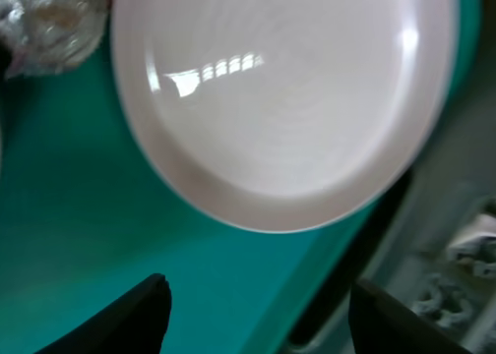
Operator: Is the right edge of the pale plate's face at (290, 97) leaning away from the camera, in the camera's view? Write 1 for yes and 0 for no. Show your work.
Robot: Normal (right, down, forward): x=0.35, y=0.30, z=-0.89
Result: 1
